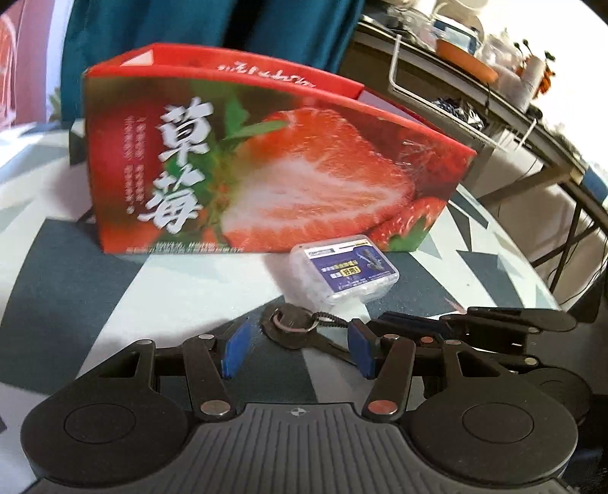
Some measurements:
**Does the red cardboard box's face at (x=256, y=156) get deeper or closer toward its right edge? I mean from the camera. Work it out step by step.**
Normal (right, down, forward): [0.32, 0.67, -0.67]
Result: deeper

